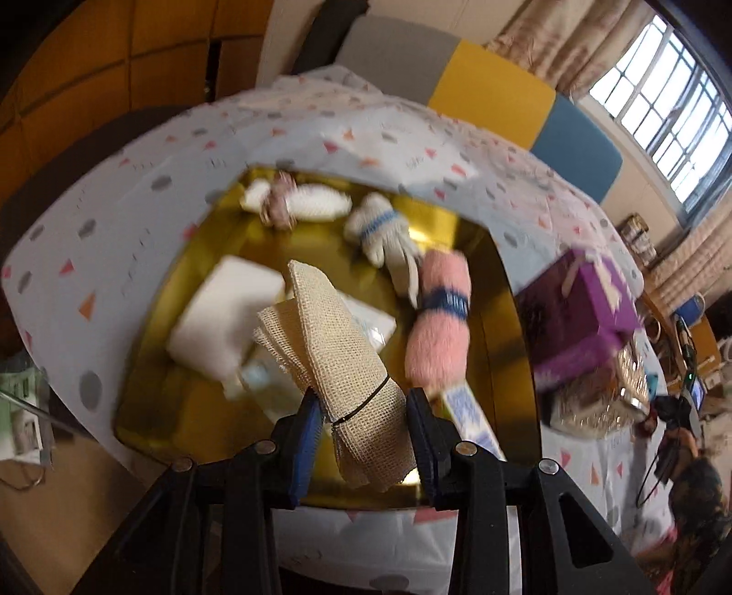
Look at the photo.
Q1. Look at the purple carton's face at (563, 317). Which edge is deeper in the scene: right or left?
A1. the left edge

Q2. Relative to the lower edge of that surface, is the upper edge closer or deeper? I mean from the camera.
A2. deeper

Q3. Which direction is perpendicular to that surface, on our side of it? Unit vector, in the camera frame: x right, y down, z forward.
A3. [-0.92, -0.36, -0.15]

